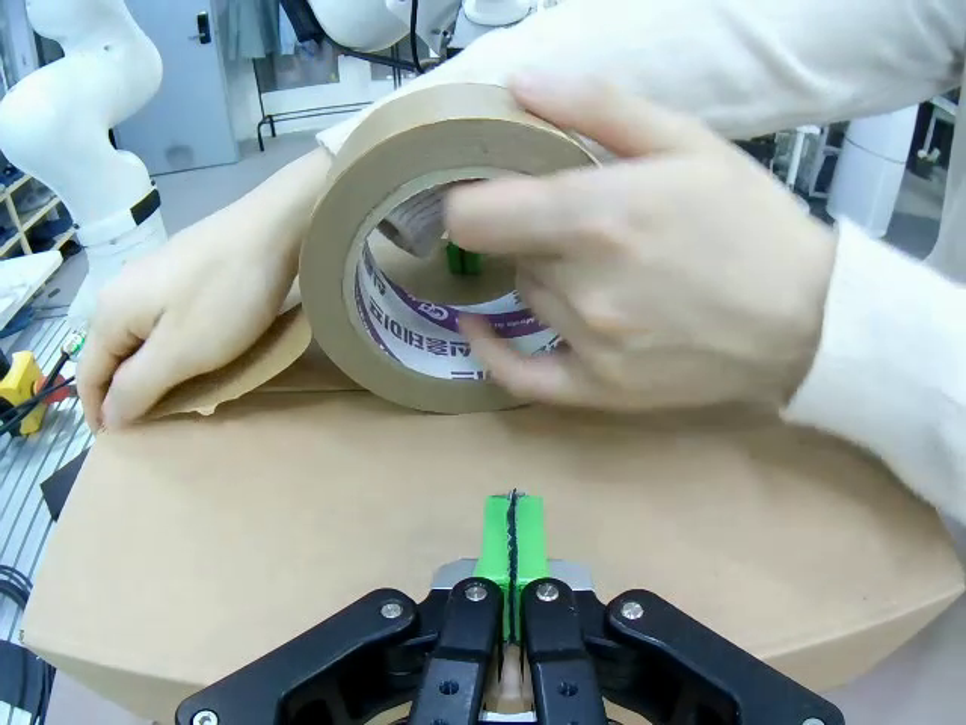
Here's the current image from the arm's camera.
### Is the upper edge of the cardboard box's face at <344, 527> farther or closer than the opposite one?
farther

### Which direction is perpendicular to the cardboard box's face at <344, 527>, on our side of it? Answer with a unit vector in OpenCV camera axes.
x=-0.02, y=-0.77, z=-0.64

